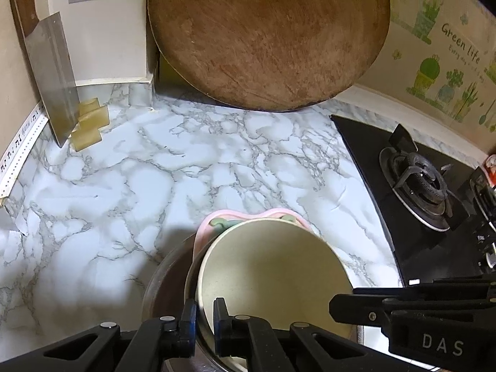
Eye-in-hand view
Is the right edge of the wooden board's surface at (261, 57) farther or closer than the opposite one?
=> Farther.
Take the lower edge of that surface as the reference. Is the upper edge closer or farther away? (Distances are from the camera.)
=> Closer.
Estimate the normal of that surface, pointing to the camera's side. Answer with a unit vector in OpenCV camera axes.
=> [0.18, 0.78, -0.60]
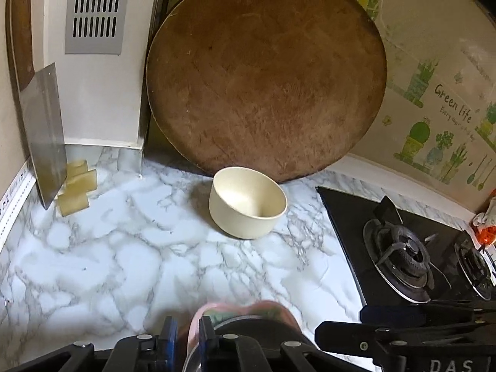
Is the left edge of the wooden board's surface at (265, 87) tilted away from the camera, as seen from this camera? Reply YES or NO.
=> NO
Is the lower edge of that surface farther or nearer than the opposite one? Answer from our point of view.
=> Farther.
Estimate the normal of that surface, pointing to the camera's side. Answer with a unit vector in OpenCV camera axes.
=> [0.21, 0.66, -0.72]
